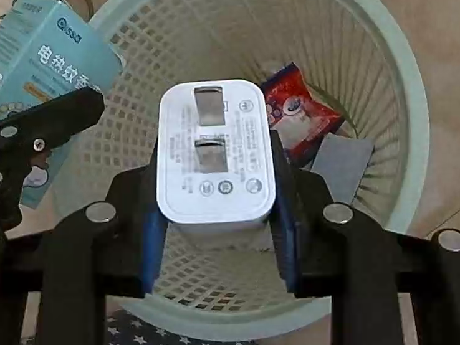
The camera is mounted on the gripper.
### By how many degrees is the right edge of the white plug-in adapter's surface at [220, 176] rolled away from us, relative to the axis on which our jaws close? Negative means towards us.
0

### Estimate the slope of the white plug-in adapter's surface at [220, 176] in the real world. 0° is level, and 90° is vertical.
25 deg

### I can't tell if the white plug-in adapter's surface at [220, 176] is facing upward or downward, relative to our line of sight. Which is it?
upward

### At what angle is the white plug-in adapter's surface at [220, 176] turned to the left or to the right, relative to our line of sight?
0 deg

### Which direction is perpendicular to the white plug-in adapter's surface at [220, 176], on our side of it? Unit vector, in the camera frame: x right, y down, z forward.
x=0.03, y=-0.29, z=-0.96

